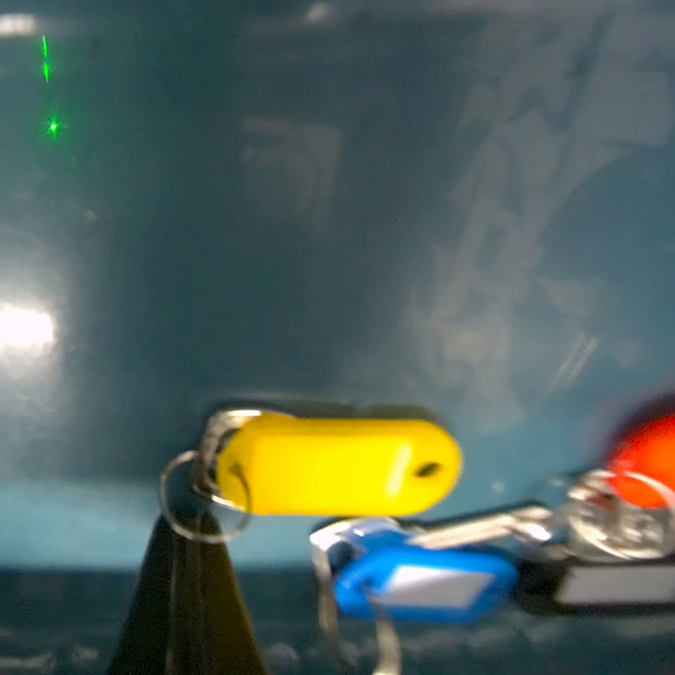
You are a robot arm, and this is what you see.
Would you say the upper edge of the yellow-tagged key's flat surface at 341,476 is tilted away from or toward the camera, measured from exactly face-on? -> toward
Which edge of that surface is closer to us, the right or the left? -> left
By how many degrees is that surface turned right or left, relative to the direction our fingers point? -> right by 1 degree
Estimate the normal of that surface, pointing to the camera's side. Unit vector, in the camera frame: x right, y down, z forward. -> (0.27, 0.46, -0.85)
